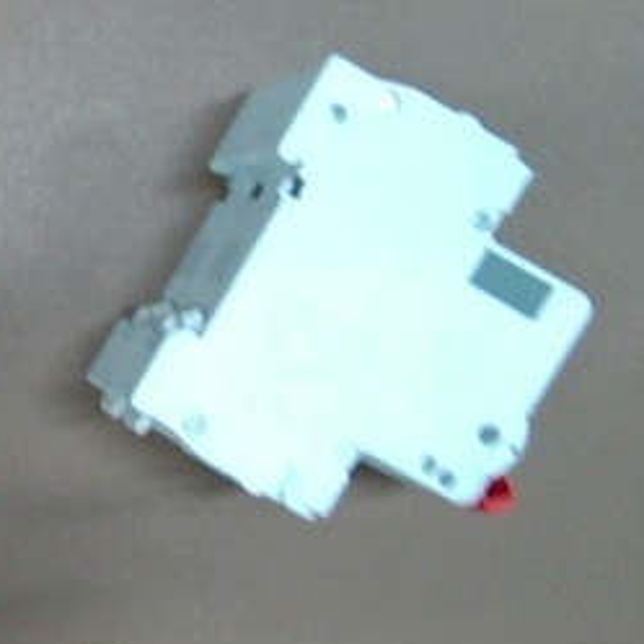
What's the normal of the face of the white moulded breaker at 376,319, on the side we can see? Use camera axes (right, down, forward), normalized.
[0.43, 0.07, -0.90]
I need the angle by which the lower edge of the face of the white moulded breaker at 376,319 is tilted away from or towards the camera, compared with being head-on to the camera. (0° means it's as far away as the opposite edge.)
5° away from the camera
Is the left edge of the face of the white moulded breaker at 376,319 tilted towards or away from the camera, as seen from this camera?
towards the camera
